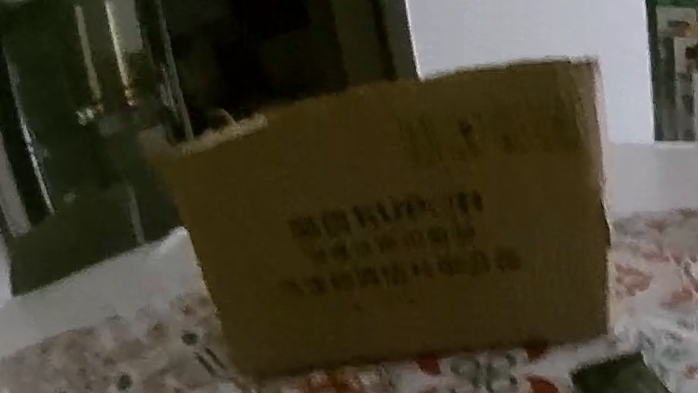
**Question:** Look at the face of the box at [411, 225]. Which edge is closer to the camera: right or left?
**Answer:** right

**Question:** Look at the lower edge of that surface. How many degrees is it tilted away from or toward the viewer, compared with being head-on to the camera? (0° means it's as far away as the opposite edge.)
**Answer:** away by 21 degrees

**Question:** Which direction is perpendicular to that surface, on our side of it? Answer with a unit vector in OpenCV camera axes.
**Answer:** x=-0.27, y=0.30, z=-0.91

